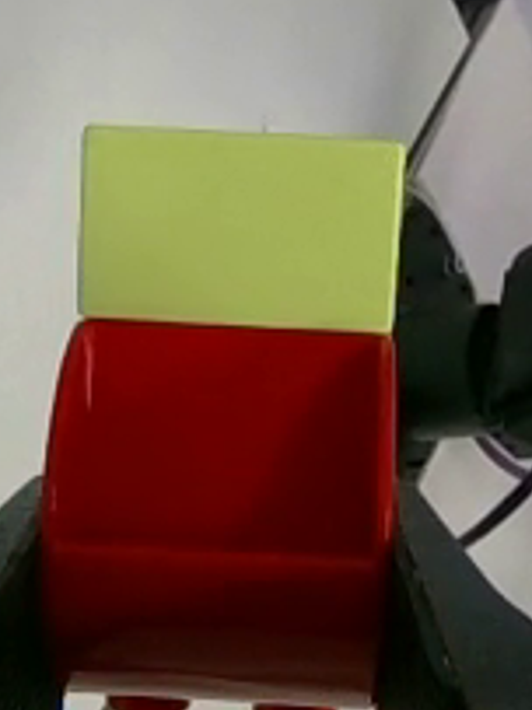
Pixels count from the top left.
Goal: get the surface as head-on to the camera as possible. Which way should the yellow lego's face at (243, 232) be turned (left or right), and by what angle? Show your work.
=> Normal (right, down, forward): x=-0.06, y=0.06, z=-1.00
Result: turn it 4° right
